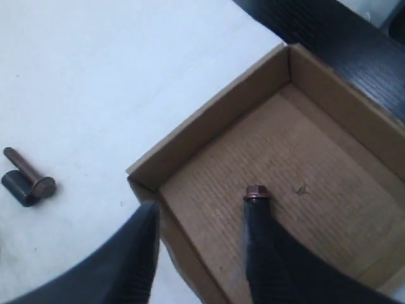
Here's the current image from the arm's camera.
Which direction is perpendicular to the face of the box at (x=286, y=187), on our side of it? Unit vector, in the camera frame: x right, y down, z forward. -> (-0.24, -0.31, -0.92)
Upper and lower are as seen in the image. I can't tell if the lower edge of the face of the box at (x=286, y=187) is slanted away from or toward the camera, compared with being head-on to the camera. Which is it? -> Toward
